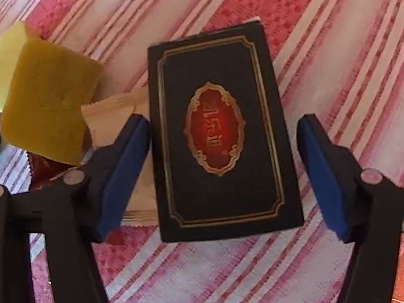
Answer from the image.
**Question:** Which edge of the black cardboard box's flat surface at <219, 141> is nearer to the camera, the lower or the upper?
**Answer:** the lower edge

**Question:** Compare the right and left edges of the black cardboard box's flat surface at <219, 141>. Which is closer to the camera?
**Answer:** the right edge

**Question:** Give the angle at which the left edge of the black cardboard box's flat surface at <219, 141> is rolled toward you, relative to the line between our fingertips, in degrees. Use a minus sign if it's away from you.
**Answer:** -10

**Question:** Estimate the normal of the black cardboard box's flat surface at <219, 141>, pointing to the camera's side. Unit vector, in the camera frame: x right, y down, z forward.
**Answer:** [-0.24, -0.15, -0.96]

